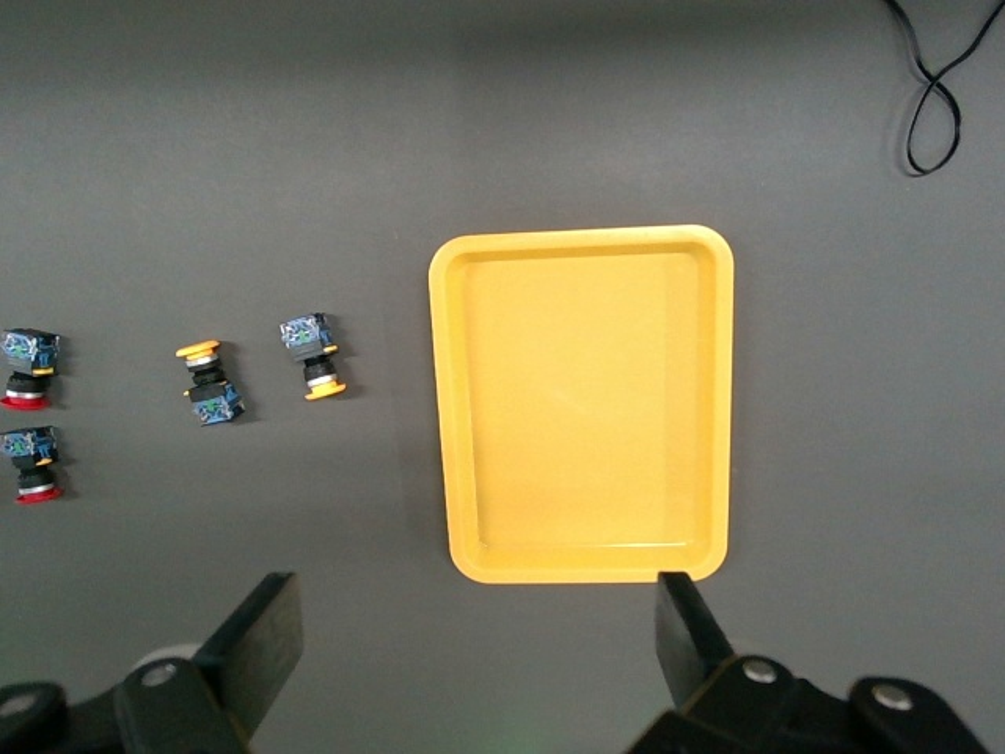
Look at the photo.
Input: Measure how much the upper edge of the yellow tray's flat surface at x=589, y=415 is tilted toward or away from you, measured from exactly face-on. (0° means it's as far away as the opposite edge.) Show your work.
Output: Normal (right, down, forward): [-0.09, 0.19, -0.98]
Result: toward by 15°
